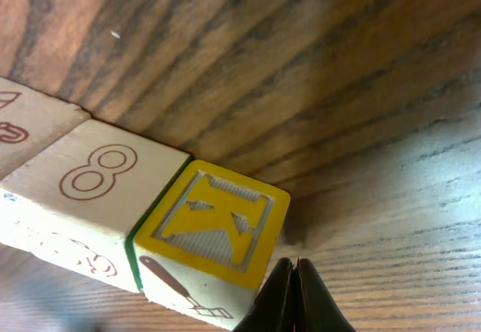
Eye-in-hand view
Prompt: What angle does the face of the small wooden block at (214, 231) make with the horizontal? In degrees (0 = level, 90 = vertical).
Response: 82°.

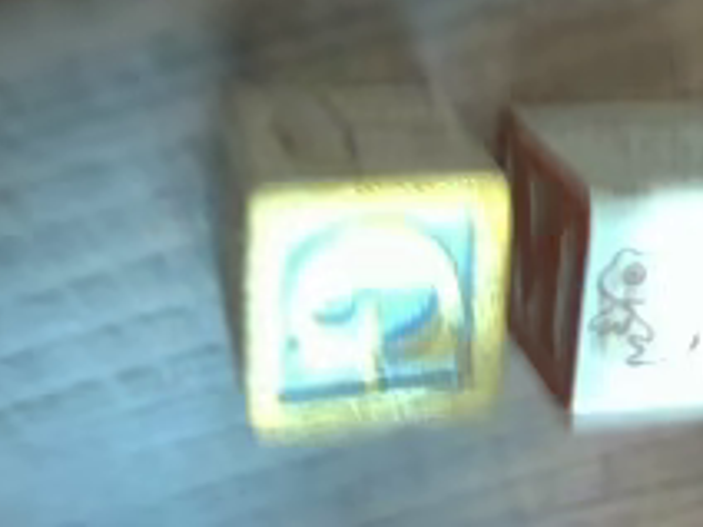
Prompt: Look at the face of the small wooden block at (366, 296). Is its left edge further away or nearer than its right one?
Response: Nearer.

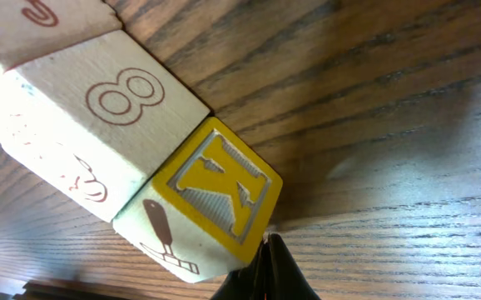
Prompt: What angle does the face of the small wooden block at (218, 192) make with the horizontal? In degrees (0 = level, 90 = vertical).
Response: 86°.

